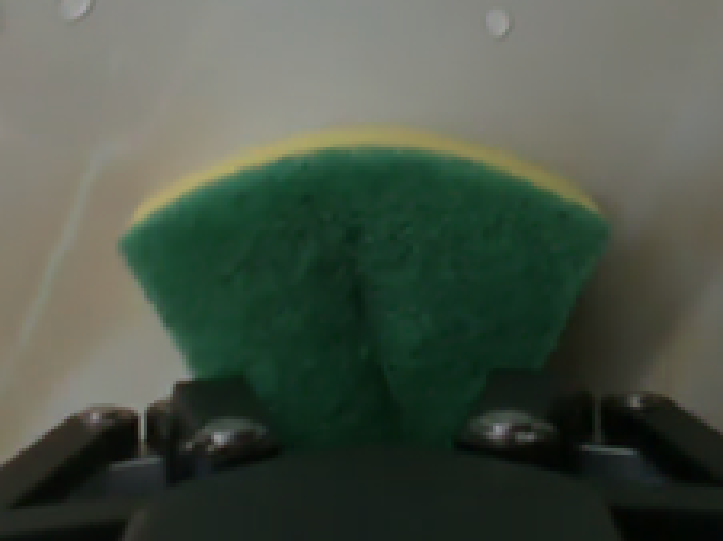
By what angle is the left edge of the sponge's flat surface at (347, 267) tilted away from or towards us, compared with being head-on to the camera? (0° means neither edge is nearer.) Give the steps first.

Normal (right, down, forward): x=0.06, y=-0.13, z=-0.99
Result: 3° towards us.

